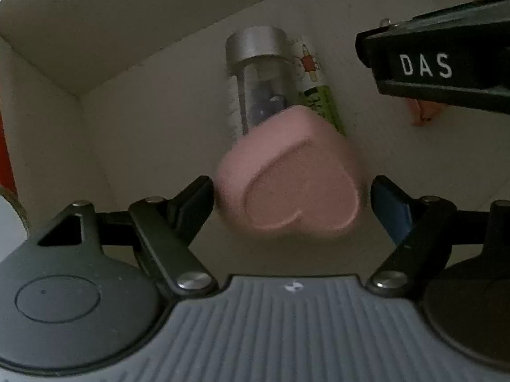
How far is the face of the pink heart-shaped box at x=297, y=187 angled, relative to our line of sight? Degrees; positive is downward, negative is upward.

0

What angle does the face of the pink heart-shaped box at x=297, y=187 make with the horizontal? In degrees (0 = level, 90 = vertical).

6 degrees

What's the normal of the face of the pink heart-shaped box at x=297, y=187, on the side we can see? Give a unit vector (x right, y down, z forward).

[-0.03, 0.02, -1.00]

